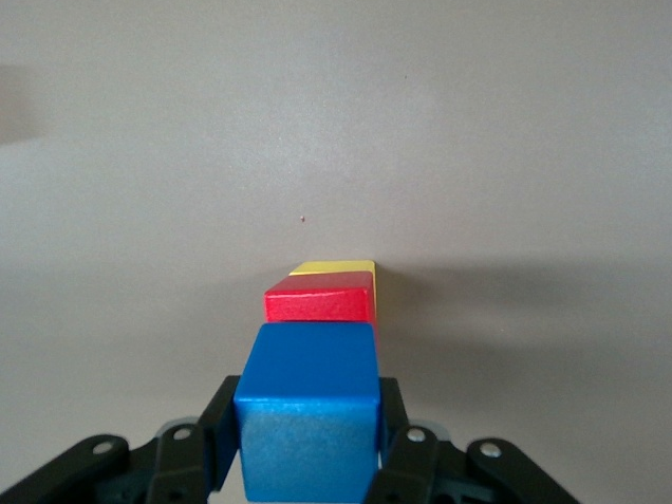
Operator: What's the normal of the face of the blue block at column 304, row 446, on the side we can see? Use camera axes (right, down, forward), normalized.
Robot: (-0.03, 0.18, -0.98)
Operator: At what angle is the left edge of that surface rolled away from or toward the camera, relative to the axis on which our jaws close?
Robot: away by 2°
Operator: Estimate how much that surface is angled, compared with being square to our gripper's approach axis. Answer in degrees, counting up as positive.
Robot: -4
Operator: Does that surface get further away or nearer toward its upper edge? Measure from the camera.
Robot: nearer
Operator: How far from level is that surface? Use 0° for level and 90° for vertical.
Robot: 6°
